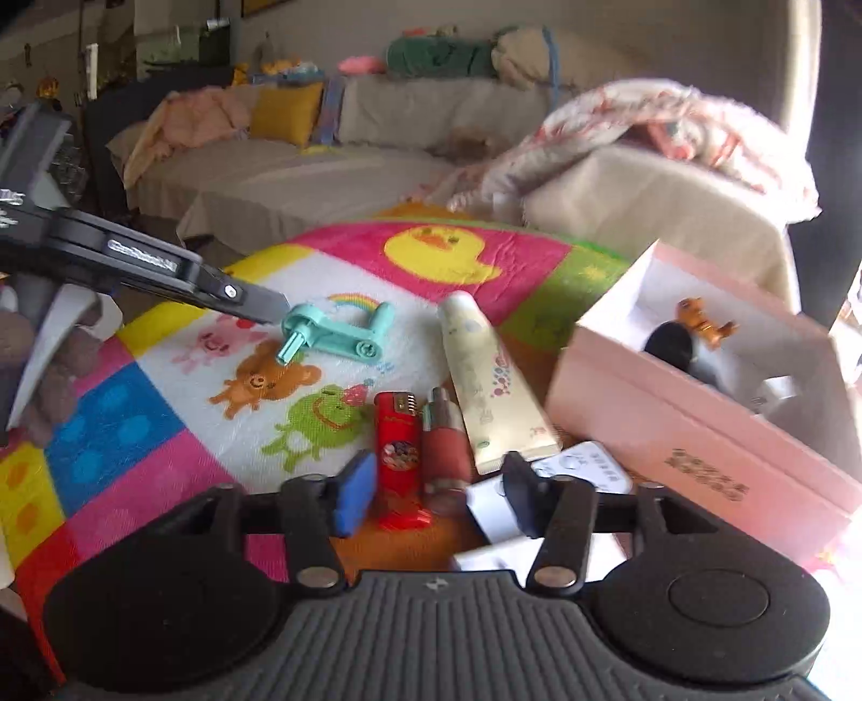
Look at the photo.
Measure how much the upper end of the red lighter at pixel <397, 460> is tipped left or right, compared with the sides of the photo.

2 deg left

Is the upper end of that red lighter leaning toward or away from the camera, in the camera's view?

away

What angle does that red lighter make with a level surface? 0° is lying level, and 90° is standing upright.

7 deg

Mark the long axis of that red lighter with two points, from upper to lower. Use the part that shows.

<395, 391> and <400, 529>

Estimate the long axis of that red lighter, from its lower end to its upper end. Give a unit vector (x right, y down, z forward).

x=-0.07, y=-0.71, z=0.70

